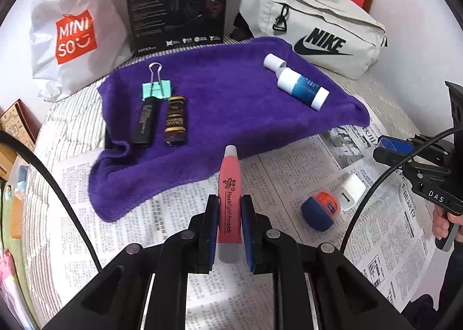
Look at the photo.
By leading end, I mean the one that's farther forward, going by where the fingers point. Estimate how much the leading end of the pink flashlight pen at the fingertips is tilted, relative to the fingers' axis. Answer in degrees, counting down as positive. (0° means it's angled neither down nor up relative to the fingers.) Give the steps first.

Ends: upper <231, 145>; lower <227, 263>
Axis, lower to upper (right, down, forward): [0.03, -0.92, 0.39]
Fingers: [-0.02, -0.32, 0.95]
Result: -49

